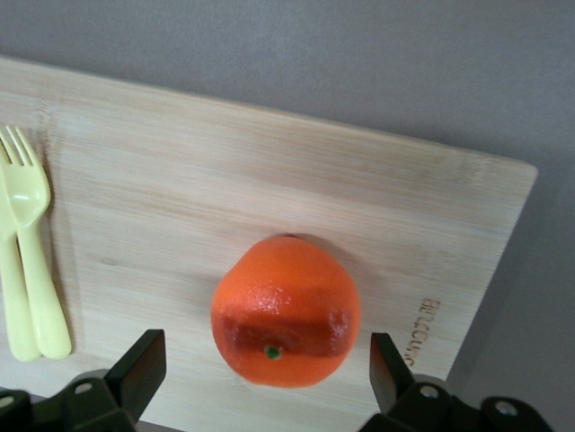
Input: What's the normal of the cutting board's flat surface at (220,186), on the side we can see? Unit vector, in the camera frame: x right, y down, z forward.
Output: x=-0.11, y=0.33, z=-0.94
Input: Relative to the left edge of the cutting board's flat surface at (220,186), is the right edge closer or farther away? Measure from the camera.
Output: Closer.
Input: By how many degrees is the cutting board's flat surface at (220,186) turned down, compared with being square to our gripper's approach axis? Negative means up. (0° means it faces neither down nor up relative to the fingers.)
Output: 15
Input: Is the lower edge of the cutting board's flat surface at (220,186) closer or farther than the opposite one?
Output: Farther.
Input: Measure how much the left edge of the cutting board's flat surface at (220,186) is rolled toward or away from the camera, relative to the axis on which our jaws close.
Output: 6 deg away.
